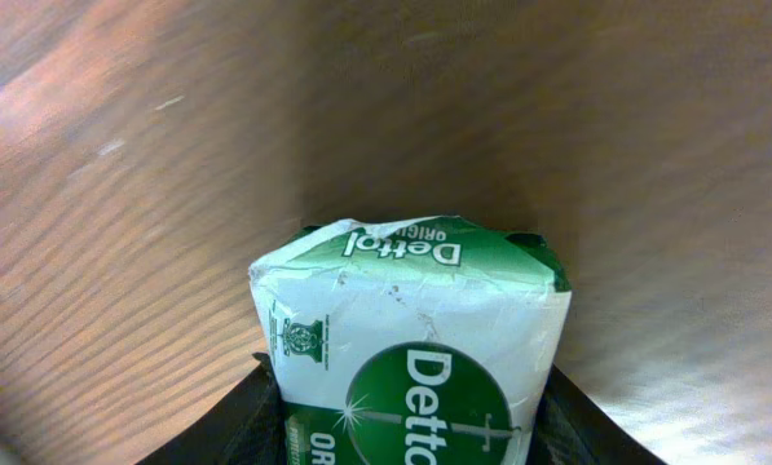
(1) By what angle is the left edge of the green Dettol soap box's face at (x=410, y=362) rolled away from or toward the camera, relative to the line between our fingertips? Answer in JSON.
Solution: {"direction": "away", "degrees": 8}
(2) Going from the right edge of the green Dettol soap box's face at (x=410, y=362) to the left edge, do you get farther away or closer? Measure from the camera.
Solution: farther away
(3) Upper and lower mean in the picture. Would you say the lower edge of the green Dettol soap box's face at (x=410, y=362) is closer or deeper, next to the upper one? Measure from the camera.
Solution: deeper
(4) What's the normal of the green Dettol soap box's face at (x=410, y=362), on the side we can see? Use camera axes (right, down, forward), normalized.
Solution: (-0.20, 0.22, -0.95)
